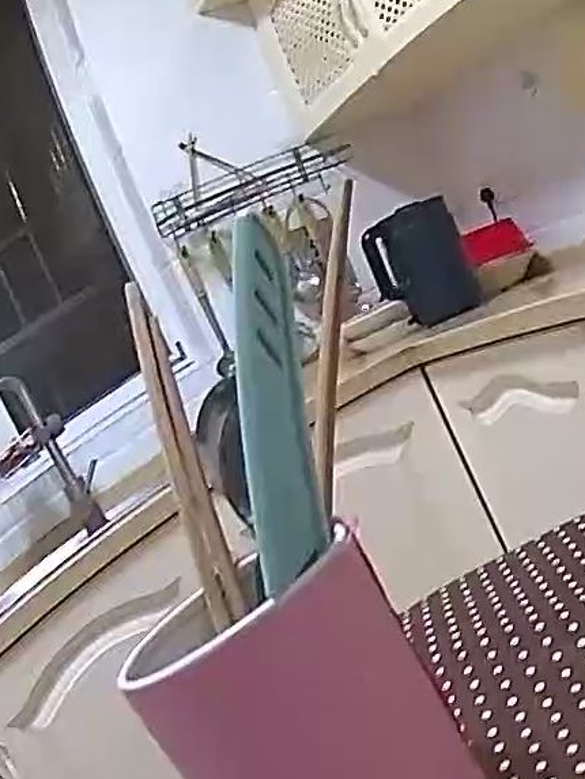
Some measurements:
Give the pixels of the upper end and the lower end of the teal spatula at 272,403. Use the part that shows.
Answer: 257,214 and 300,593
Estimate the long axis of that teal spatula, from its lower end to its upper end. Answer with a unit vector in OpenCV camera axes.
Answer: (-0.15, -0.99, 0.01)
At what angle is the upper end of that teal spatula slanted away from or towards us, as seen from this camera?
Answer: 0 deg
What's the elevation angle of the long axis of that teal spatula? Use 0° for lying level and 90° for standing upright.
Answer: 71 deg
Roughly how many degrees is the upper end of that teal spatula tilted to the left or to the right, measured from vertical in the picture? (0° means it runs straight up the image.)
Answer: Left by 7 deg
